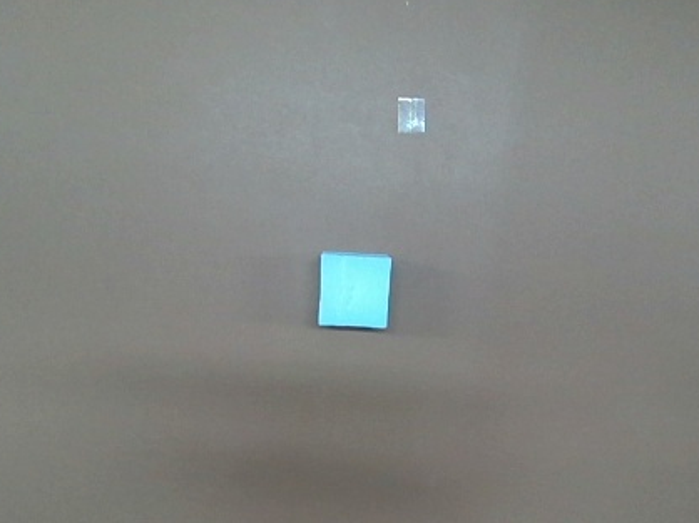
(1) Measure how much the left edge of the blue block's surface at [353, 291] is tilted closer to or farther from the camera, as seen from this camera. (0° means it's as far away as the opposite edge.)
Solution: 1 degree closer to the camera.
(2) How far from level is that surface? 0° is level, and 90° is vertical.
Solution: 4 degrees.
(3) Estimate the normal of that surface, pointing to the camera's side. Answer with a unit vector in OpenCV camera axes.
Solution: [0.01, -0.03, -1.00]
